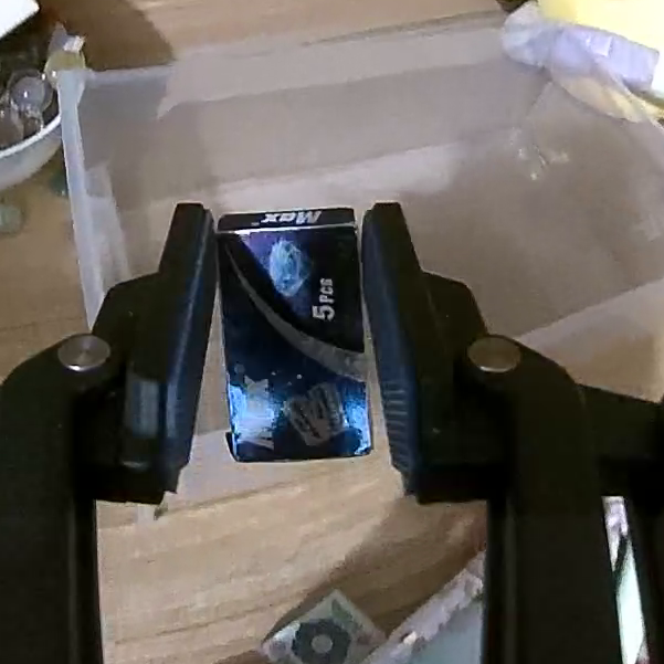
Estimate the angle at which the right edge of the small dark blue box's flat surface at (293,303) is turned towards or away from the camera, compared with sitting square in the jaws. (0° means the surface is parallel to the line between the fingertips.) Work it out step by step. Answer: Normal (right, down, forward): [0.07, -0.02, -1.00]
Line between the fingertips: [1.00, -0.01, 0.07]
Result: 0 degrees.
